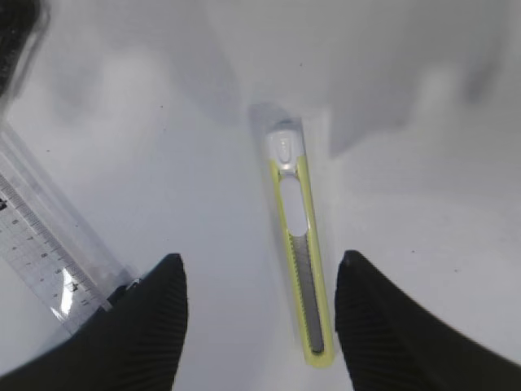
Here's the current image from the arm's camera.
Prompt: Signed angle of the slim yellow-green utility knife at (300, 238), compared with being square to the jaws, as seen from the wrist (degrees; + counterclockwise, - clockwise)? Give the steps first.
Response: Ends: upper (280, 122); lower (322, 367)
Axis, lower to upper (right, down, forward): [-0.18, -0.89, -0.43]
Fingers: [-0.02, -0.45, 0.89]
Result: 11

